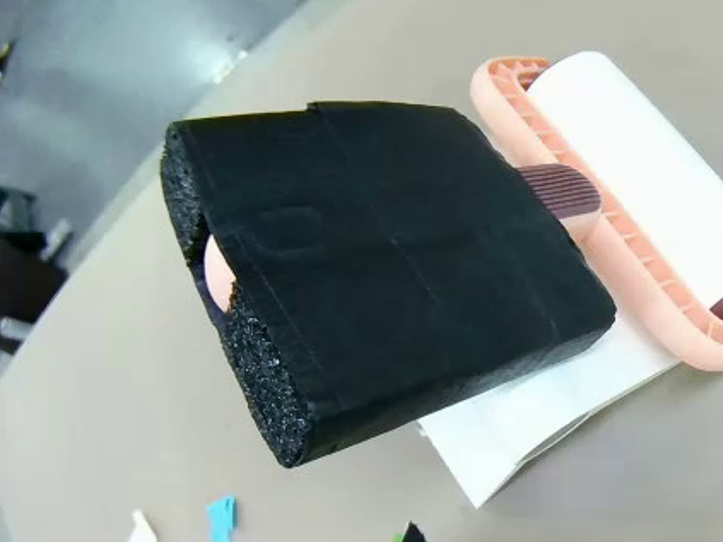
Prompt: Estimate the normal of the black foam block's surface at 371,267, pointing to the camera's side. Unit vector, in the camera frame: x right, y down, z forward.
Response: (0.30, -0.59, -0.75)

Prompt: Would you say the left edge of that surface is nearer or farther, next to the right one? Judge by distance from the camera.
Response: nearer

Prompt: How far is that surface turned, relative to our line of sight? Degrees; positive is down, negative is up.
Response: -39

